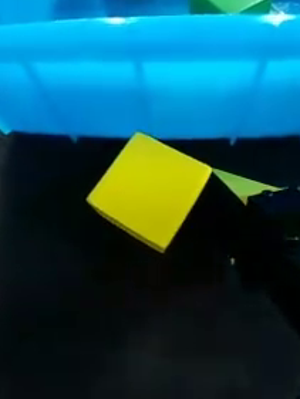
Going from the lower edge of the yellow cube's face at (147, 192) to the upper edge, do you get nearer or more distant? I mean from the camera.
more distant
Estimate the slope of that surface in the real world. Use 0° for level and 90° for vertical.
2 deg
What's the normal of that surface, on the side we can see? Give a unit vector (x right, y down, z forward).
[-0.06, -0.20, -0.98]
